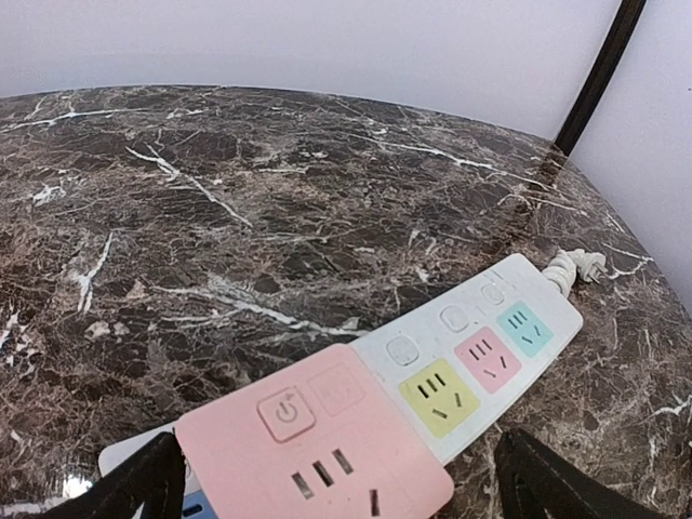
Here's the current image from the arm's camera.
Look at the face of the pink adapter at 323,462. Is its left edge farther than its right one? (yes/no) No.
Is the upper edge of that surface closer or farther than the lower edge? Farther.
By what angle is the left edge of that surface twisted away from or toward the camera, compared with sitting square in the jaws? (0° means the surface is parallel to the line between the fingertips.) Toward by 13 degrees.
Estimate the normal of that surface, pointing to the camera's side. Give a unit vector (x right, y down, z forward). [0.22, -0.65, -0.73]
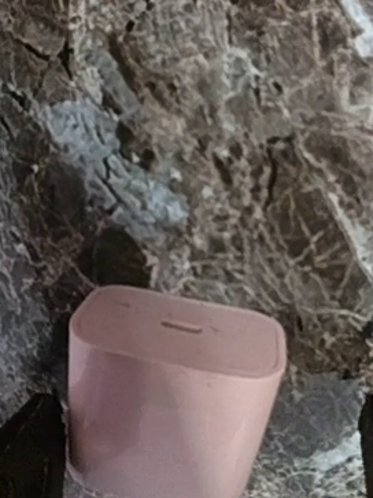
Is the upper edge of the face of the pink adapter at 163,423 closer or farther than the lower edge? Closer.
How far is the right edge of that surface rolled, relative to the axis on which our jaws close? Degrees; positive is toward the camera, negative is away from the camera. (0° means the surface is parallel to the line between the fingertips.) 3
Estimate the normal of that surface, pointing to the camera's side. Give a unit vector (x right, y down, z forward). [-0.11, 0.24, -0.96]
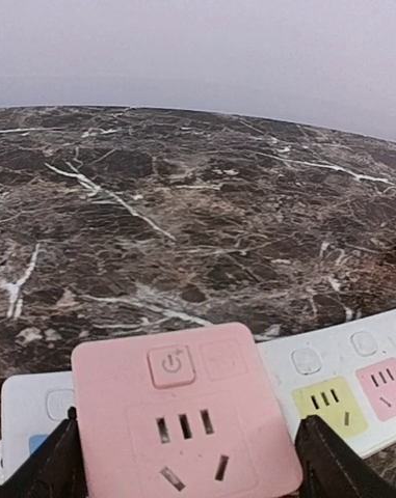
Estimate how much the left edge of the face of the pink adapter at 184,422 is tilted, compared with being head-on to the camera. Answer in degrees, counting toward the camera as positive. 6
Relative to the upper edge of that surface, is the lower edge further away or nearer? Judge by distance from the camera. Nearer.
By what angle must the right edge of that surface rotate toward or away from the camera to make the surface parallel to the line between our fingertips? Turn it toward the camera by 8 degrees.
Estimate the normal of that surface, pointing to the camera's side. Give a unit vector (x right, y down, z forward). [0.13, -0.71, -0.69]
